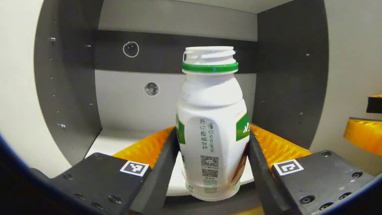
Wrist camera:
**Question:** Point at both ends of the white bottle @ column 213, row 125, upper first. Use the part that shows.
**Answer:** column 211, row 46 and column 214, row 200

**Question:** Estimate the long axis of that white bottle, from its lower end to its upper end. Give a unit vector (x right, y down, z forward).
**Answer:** x=-0.04, y=-0.94, z=-0.33

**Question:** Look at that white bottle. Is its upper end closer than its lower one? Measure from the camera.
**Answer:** yep

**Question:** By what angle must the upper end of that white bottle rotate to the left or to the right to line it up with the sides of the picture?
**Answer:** turn it to the right by 1°

